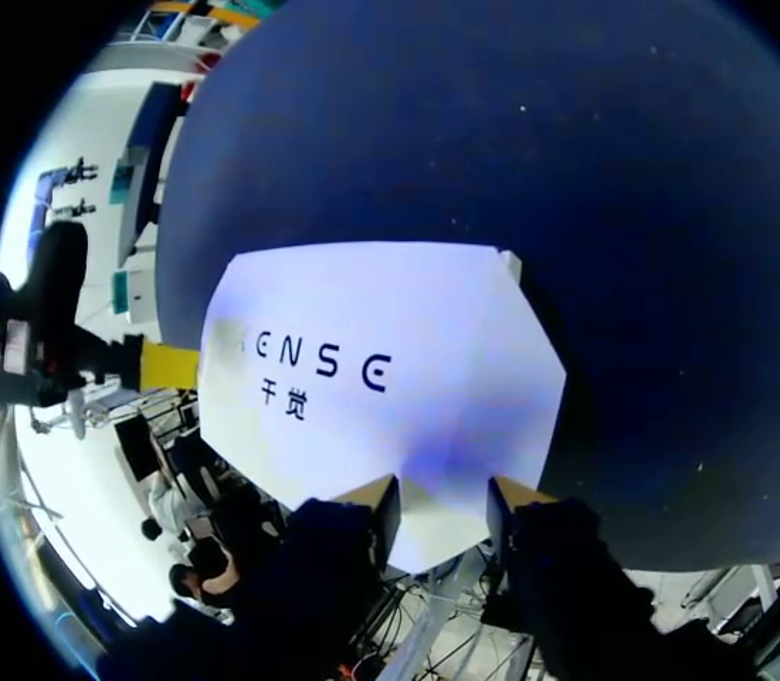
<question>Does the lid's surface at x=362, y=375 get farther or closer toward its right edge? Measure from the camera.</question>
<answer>closer</answer>
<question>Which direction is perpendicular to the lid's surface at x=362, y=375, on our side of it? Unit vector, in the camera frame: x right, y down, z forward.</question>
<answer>(-0.50, -0.14, -0.86)</answer>
